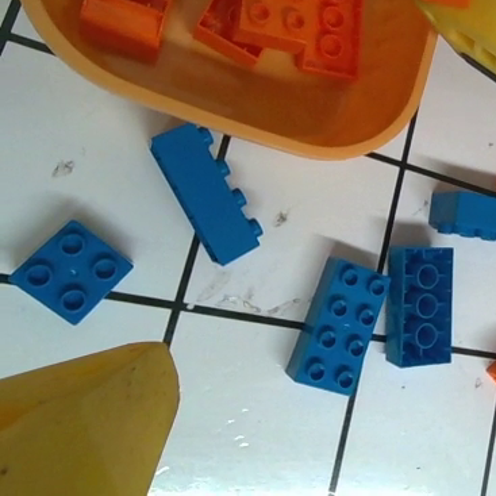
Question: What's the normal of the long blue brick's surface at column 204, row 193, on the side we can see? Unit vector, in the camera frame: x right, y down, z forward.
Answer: [0.12, 0.05, -0.99]

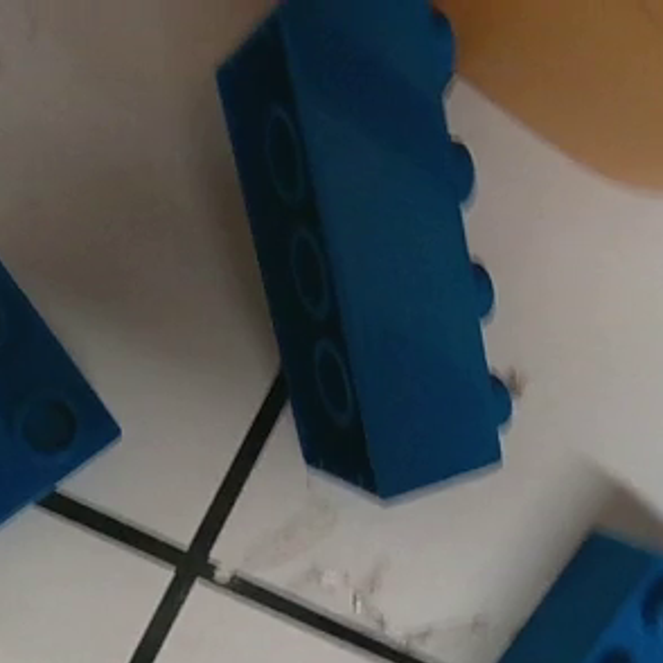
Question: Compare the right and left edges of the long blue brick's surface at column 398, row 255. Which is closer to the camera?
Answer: the left edge

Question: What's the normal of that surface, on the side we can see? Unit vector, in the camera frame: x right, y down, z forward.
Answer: [0.33, 0.00, -0.94]

